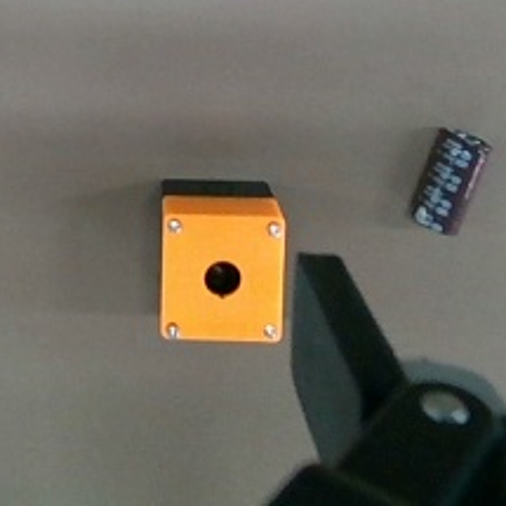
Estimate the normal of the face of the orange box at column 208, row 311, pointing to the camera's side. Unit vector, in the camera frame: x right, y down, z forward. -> [0.09, 0.39, -0.91]
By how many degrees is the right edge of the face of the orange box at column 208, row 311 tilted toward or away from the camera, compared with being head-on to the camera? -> 3° away from the camera
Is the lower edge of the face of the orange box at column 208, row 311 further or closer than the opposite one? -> further
